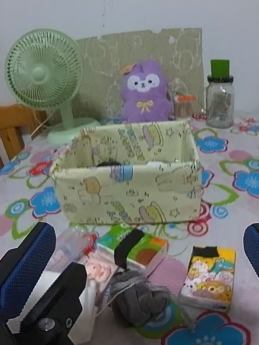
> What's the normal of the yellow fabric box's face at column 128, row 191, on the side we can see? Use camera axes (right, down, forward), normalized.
(-0.07, 0.54, -0.84)
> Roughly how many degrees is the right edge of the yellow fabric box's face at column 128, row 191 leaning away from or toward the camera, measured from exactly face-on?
5° toward the camera
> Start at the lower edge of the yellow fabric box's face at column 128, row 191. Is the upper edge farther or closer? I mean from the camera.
Closer
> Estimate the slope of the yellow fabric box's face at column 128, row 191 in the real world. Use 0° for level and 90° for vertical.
90°
